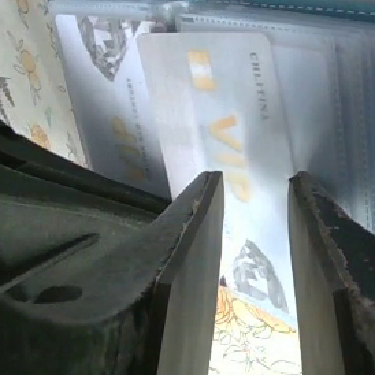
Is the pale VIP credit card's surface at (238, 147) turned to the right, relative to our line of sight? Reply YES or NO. NO
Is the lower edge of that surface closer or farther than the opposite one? Farther
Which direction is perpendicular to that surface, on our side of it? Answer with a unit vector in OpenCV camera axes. x=-0.72, y=0.42, z=-0.55
